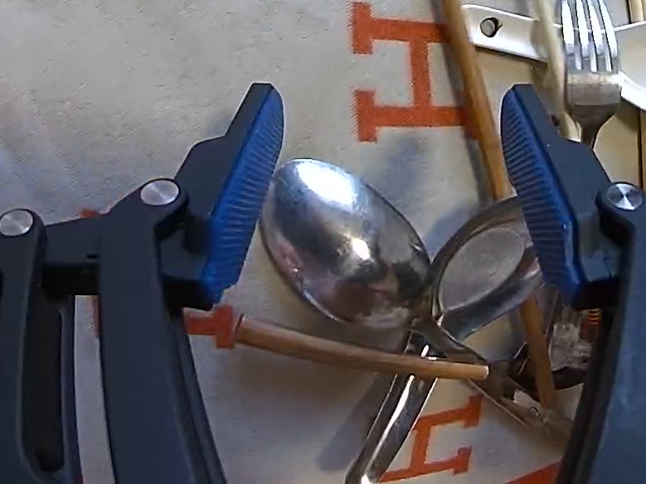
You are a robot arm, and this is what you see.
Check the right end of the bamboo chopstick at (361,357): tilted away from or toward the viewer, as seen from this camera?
away from the viewer
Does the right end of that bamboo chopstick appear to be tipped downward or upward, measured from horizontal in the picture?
downward
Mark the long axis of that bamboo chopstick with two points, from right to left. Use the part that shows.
(488,372) and (236,326)
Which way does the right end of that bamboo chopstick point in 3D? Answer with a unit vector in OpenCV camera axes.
[0.92, 0.29, 0.26]
